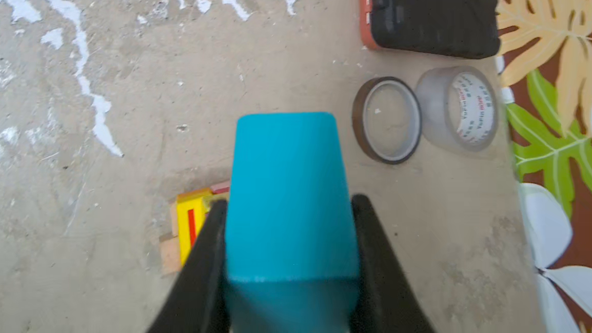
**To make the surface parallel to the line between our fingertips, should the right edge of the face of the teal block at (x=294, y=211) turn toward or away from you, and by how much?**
turn it 1° toward me

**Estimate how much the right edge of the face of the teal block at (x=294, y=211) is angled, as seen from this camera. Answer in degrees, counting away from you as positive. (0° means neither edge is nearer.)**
3

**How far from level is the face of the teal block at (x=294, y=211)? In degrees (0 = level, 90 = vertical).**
45°

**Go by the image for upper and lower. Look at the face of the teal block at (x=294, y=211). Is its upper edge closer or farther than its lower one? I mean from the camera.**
farther

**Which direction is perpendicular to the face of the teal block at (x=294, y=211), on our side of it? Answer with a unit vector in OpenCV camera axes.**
[0.04, -0.51, -0.86]

